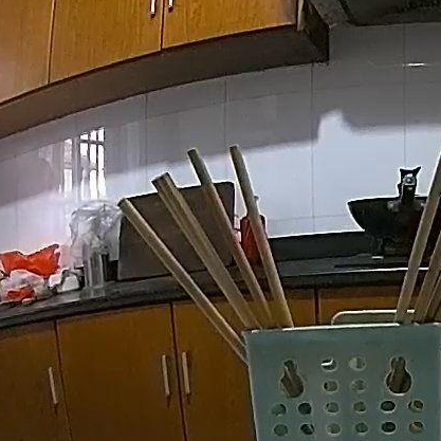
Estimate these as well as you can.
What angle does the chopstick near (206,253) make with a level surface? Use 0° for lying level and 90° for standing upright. 61°
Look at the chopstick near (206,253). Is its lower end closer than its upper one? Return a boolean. false
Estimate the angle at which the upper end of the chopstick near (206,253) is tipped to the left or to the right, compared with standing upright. 28° to the left
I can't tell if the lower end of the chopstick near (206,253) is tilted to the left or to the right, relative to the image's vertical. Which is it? to the right
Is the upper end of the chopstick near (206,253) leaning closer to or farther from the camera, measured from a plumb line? closer to the camera
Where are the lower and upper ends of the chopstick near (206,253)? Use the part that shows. (255,330) and (159,176)
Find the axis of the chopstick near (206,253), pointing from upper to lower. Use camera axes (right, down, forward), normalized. (0.52, 0.84, 0.14)
